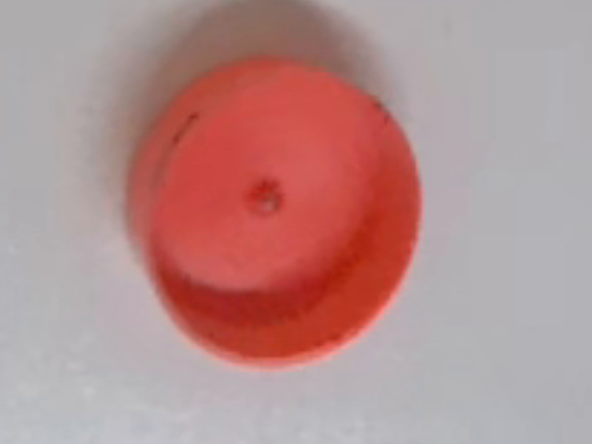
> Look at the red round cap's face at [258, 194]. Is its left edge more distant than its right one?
No
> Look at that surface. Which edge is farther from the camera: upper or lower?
The lower edge
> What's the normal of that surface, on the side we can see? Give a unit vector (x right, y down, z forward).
[0.32, 0.29, -0.90]
